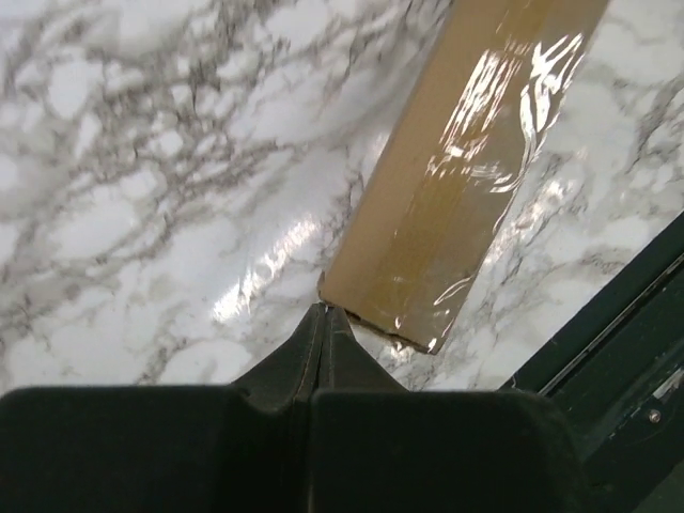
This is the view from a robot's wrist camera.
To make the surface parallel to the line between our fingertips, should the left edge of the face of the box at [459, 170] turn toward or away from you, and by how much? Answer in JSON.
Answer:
{"turn": "away", "degrees": 2}
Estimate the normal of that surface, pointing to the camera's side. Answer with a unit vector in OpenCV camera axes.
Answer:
(0.02, 0.02, -1.00)
